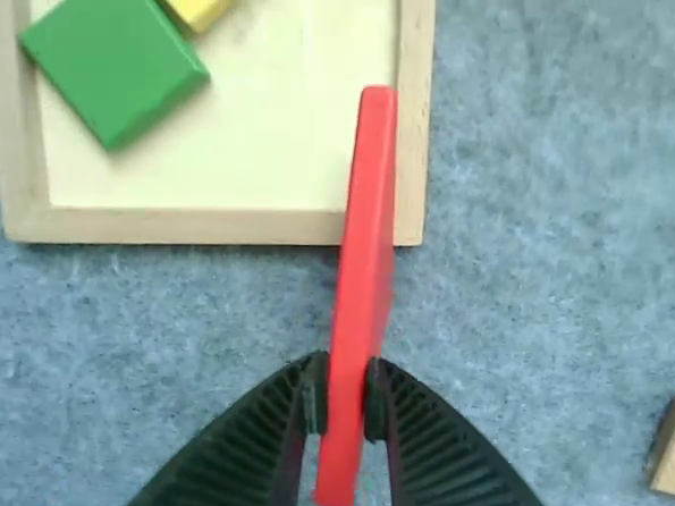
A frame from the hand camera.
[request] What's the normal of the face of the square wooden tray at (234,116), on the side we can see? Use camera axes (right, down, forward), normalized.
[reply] x=-0.06, y=0.14, z=-0.99
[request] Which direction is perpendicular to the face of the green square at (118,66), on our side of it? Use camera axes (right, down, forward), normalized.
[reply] x=-0.06, y=0.17, z=-0.98
